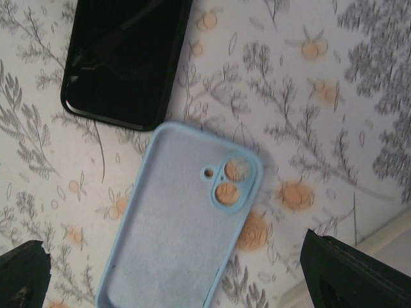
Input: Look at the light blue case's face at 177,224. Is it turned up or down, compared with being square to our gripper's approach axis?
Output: up
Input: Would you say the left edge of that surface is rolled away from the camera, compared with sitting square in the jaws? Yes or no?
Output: yes
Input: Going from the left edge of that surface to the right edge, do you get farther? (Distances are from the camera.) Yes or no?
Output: no
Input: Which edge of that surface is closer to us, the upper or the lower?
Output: upper
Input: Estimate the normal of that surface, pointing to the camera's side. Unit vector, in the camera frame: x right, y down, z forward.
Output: x=-0.09, y=0.08, z=-0.99
